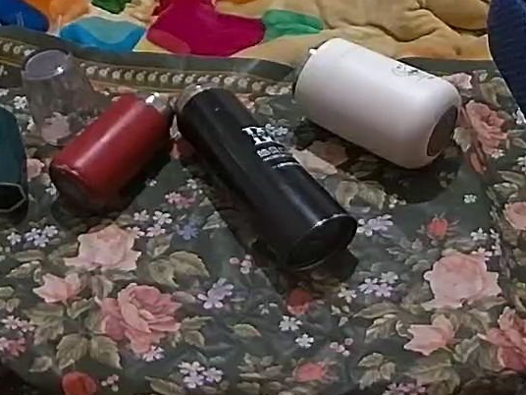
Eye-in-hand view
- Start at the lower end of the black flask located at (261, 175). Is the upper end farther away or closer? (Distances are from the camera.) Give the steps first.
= Ends: upper (193, 89); lower (331, 257)
Axis, lower to upper (right, down, forward): x=-0.50, y=-0.67, z=0.55
Result: Farther away.
